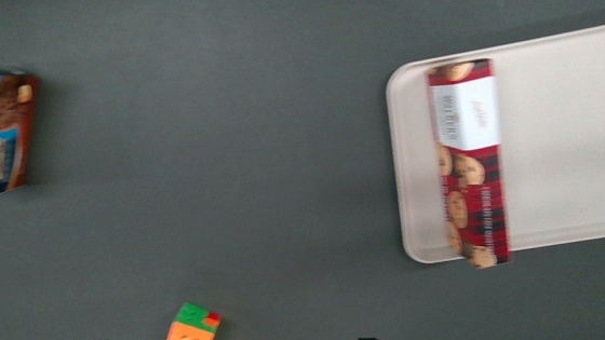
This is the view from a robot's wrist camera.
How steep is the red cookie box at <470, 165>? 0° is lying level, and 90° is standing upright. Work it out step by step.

Ends: lower <480, 267>; upper <459, 62>
Axis, upper to lower (right, down, forward): [0.23, 0.94, 0.27]
Up: [0.03, 0.19, -0.98]
Result: 5°

